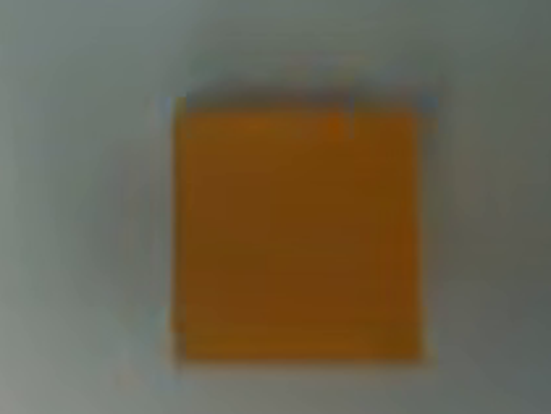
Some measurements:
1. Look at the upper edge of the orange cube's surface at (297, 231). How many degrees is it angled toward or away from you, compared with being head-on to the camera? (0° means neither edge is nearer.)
away by 4 deg
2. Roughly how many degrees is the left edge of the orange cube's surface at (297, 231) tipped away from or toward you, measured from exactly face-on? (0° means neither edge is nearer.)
toward by 6 deg
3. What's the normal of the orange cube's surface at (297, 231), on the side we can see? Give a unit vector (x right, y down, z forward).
[0.09, -0.09, -0.99]
